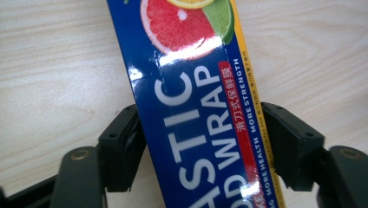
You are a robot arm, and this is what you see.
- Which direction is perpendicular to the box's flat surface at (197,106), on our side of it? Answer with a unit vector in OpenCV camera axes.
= x=0.16, y=-0.02, z=-0.99
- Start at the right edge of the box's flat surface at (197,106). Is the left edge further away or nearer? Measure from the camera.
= nearer
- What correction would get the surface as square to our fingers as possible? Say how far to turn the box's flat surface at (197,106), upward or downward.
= turn it down by 18°
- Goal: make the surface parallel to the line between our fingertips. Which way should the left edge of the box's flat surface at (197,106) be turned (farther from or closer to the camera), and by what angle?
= turn it farther from the camera by 9°
